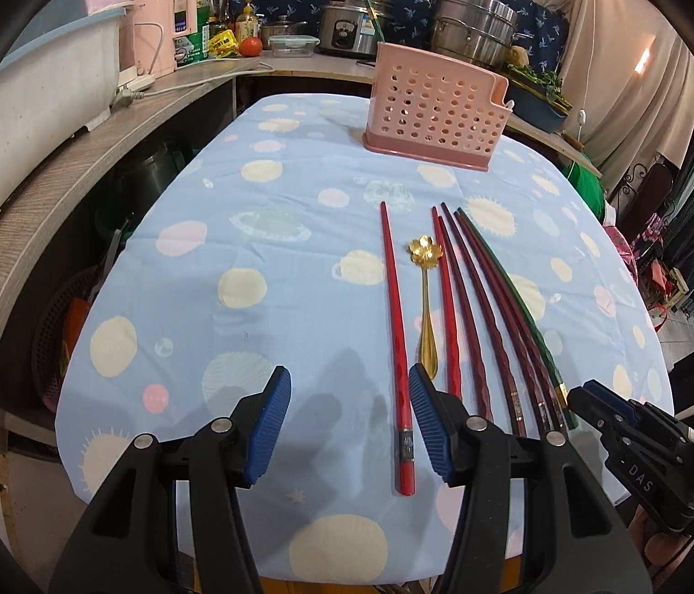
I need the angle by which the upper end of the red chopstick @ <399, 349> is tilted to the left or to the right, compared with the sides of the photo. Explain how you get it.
Ends: upper <382, 201>; lower <407, 495>
Result: To the left by 5 degrees
